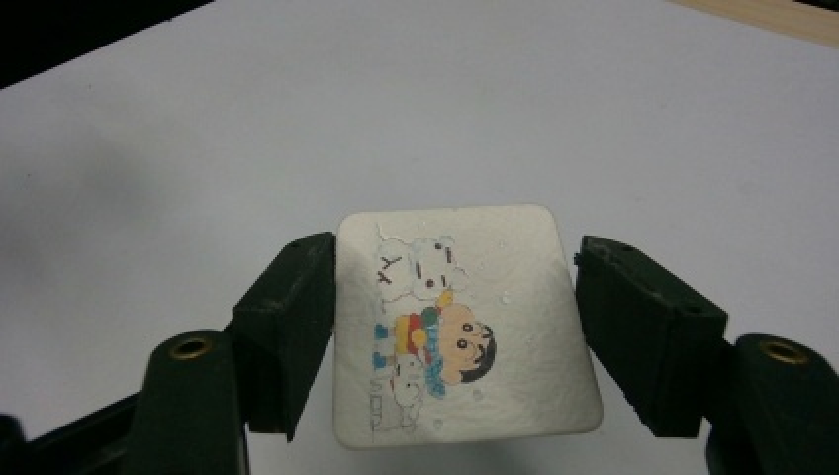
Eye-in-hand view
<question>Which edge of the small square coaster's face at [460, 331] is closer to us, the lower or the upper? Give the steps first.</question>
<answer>Normal (right, down, forward): [0.01, -0.44, -0.90]
Result: the lower edge</answer>
